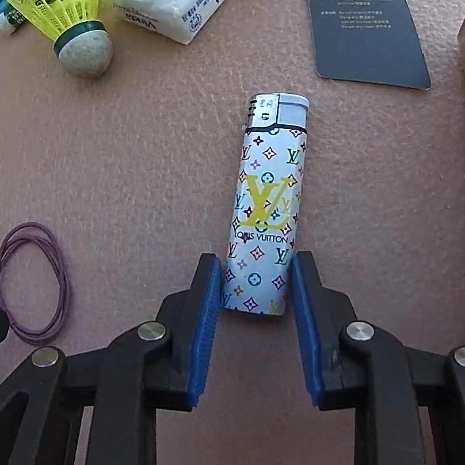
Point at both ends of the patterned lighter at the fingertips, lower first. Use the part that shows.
(253, 314) and (277, 92)
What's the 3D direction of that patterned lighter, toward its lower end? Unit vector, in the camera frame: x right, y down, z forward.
x=-0.12, y=0.99, z=-0.08
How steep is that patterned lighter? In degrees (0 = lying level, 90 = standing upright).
1 degree.
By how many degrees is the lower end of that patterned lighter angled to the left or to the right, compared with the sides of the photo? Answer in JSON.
{"direction": "left", "degrees": 6}
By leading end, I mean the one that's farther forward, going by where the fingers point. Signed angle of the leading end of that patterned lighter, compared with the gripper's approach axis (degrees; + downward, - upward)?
-60
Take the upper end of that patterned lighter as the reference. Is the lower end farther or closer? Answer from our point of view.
Closer.
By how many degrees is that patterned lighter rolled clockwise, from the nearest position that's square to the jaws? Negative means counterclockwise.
7
